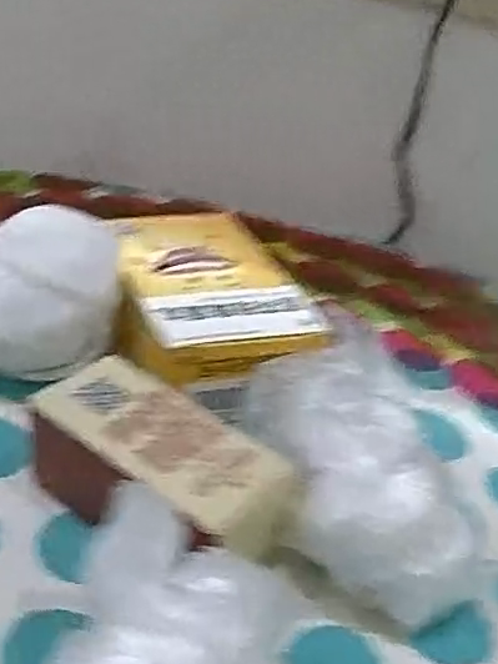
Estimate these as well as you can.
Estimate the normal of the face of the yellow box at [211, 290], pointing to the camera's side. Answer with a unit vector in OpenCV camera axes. [0.14, -0.84, -0.52]
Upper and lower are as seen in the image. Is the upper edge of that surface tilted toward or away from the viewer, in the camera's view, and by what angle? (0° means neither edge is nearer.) 61° away from the viewer
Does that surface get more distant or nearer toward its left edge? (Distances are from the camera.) Nearer
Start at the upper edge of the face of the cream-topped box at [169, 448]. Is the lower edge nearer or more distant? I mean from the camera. Nearer
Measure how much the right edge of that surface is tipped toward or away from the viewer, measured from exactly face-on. 5° away from the viewer
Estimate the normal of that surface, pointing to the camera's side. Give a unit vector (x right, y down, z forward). [0.13, -0.83, -0.55]
